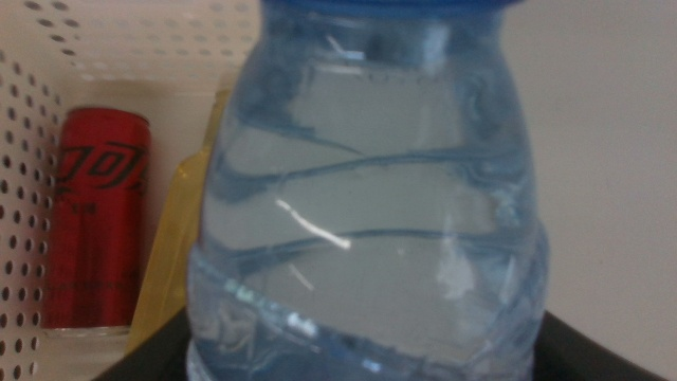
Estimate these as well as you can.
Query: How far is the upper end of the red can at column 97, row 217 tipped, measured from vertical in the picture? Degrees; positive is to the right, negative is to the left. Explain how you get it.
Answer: Ends: upper column 104, row 108; lower column 90, row 330
Result: 4
